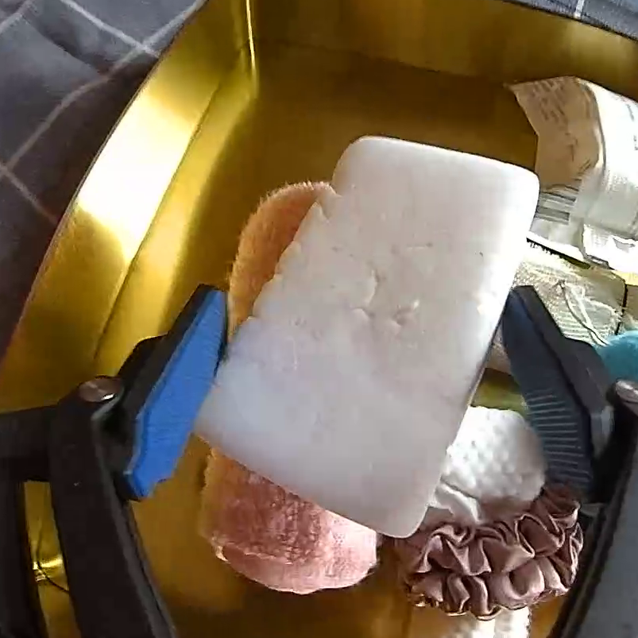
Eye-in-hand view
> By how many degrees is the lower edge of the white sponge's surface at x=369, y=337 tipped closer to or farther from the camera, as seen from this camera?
closer by 14°
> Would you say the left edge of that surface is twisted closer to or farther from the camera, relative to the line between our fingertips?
farther
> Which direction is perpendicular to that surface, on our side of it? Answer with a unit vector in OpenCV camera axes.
[-0.22, -0.29, -0.93]
